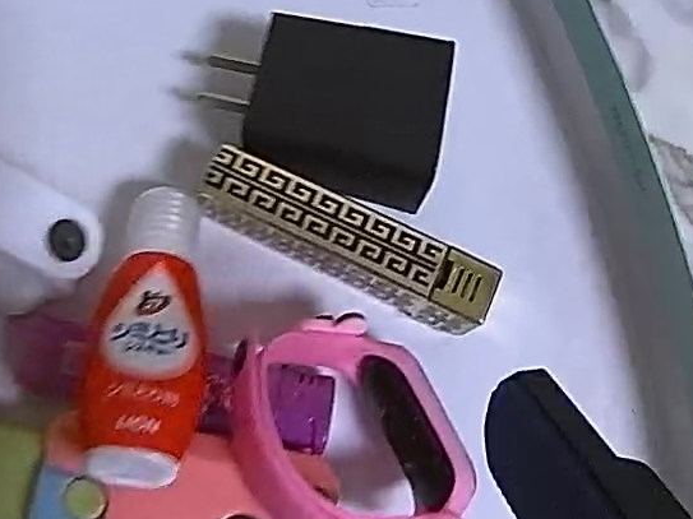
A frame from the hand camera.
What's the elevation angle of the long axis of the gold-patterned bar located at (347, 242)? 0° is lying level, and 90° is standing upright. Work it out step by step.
Ends: right (490, 312); left (204, 171)
Axis, left to right (right, down, forward): x=0.89, y=0.44, z=0.06
Up: x=0.16, y=-0.24, z=-0.96
Result: 1 deg
